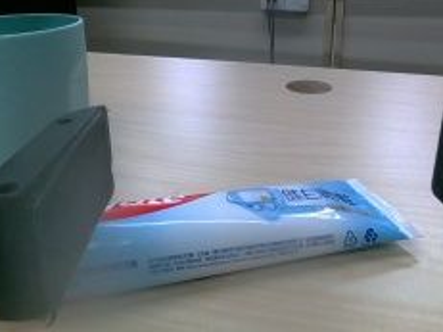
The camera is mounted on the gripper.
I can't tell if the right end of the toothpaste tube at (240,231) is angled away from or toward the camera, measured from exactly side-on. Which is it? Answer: Away
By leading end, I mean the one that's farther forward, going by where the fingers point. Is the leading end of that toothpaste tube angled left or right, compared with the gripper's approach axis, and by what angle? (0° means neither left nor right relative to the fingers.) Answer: Right by 71°
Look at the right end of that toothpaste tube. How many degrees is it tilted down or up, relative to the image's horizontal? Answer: Up by 9°
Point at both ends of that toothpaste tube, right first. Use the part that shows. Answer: (409,205) and (66,257)
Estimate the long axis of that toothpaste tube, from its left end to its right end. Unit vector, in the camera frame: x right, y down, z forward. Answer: [0.96, -0.09, 0.28]
